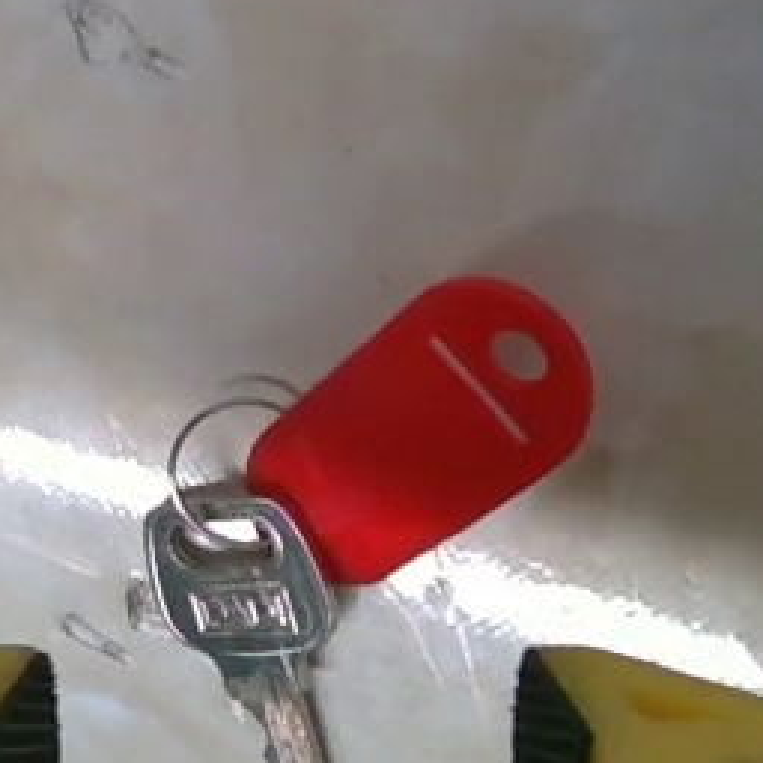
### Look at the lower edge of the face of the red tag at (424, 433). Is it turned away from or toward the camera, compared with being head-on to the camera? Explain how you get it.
Normal (right, down, forward): (-0.40, 0.38, -0.83)
Result: Away from the camera.

